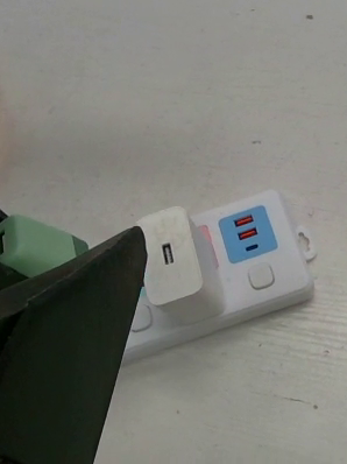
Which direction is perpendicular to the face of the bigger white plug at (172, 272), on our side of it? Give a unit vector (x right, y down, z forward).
x=-0.31, y=-0.37, z=-0.87
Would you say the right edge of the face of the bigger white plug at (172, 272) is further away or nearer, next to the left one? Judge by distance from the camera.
Nearer
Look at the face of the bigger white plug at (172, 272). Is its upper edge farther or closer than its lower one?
Farther
